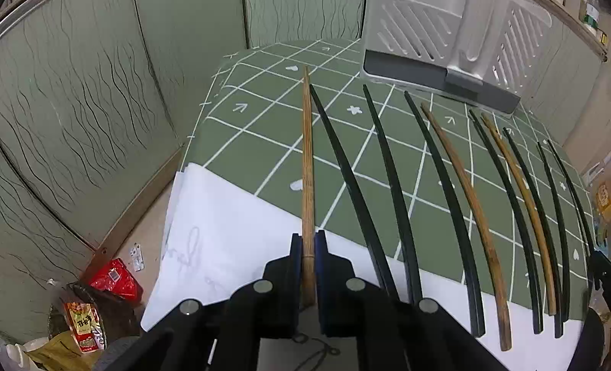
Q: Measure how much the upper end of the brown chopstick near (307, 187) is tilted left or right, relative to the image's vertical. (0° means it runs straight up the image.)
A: 1 degree left
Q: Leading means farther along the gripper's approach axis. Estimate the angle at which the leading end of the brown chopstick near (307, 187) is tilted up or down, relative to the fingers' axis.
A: 35 degrees up
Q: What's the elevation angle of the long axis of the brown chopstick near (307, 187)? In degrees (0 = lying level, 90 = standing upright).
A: 3 degrees
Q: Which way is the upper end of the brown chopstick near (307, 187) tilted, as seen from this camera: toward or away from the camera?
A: away
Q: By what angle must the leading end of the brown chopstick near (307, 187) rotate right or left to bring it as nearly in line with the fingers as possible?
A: 0 degrees
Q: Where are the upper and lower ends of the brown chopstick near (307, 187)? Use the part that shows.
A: (306, 66) and (308, 309)
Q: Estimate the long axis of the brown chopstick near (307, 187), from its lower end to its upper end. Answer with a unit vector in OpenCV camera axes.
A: [0.00, -0.77, 0.64]
